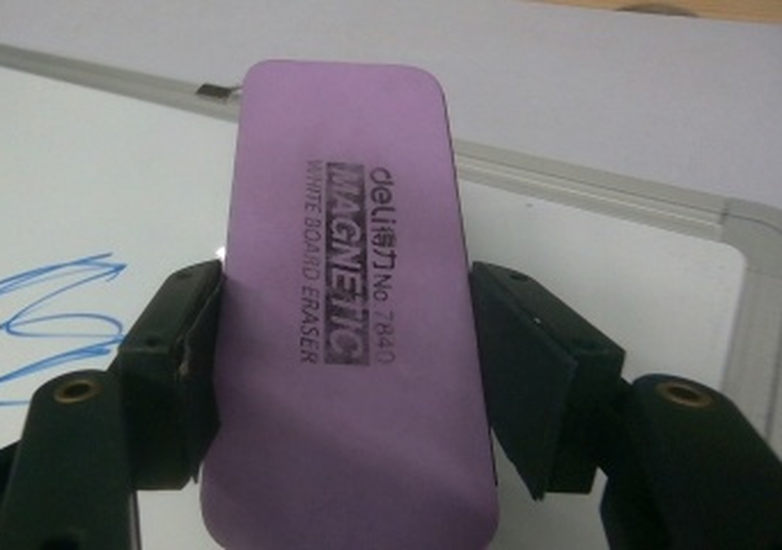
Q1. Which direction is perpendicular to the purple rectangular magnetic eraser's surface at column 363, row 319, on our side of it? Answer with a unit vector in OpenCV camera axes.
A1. (0.15, -0.38, -0.91)

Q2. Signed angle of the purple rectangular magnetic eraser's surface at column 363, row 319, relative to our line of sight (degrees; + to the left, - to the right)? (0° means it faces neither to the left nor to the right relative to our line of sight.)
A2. -6

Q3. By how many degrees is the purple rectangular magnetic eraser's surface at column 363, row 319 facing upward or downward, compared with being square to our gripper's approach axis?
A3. 40 degrees up

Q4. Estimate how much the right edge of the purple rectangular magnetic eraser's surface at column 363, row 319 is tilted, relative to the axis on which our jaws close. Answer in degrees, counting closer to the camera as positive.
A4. 2

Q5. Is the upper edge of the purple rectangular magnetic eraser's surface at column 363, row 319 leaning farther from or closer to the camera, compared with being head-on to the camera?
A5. farther

